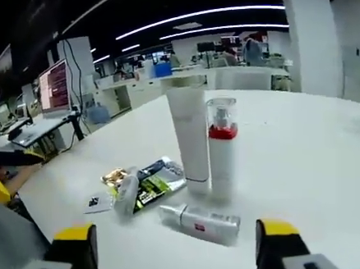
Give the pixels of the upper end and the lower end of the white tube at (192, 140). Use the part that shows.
(183, 86) and (199, 194)
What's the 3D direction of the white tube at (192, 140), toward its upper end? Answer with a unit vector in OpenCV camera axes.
(-0.16, -0.92, -0.36)
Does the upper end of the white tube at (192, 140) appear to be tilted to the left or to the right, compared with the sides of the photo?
Left
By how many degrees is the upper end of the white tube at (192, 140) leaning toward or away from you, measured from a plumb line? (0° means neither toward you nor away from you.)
3 degrees away
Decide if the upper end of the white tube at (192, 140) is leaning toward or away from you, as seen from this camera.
Toward
